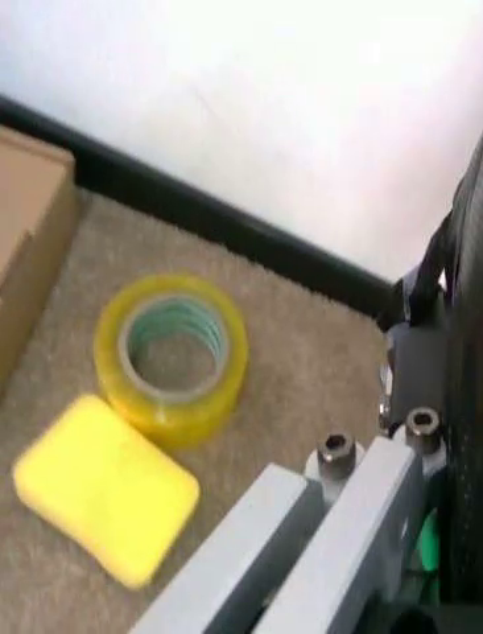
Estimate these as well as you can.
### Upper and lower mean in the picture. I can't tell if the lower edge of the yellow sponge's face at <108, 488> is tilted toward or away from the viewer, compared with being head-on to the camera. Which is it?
Toward.

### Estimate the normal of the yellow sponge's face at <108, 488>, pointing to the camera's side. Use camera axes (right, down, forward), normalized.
(0.22, -0.49, -0.84)

